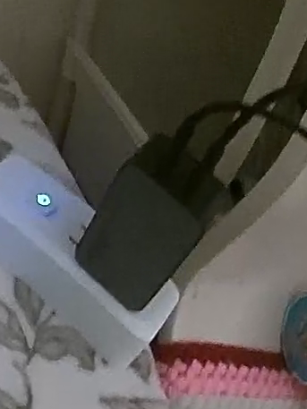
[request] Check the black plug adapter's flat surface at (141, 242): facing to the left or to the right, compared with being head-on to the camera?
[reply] Left.
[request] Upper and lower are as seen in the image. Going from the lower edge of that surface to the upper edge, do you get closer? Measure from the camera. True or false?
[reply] True.
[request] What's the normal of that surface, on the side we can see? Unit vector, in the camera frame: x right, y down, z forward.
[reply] x=-0.38, y=0.44, z=-0.81
